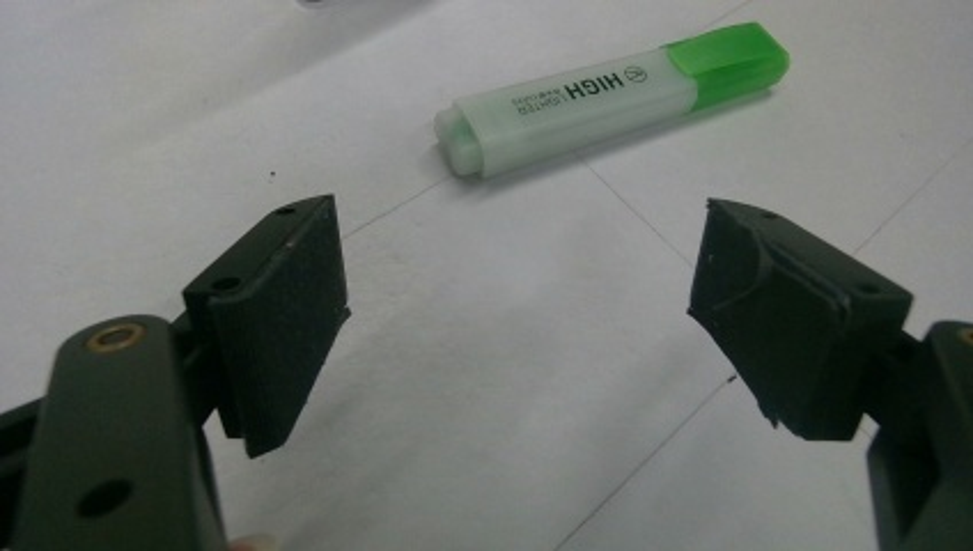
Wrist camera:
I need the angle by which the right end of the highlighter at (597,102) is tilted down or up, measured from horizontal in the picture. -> Up by 17 degrees.
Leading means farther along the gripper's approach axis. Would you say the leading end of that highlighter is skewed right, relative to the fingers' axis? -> Yes.
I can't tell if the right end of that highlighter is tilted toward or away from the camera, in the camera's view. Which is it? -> Away from the camera.
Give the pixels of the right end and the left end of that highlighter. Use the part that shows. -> (787,43) and (440,151)
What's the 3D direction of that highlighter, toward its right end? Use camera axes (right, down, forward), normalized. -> (0.91, -0.35, 0.23)
